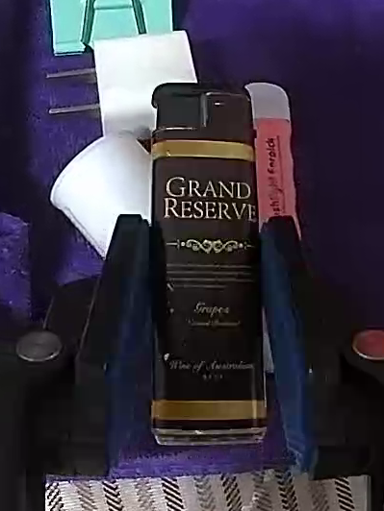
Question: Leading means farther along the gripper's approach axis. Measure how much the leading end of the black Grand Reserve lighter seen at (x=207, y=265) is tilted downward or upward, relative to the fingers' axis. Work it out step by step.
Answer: Ends: upper (x=204, y=84); lower (x=211, y=444)
Axis, lower to upper (right, down, forward): [-0.01, -0.98, 0.20]
Fingers: [0.01, -0.53, 0.85]
Result: up by 46 degrees

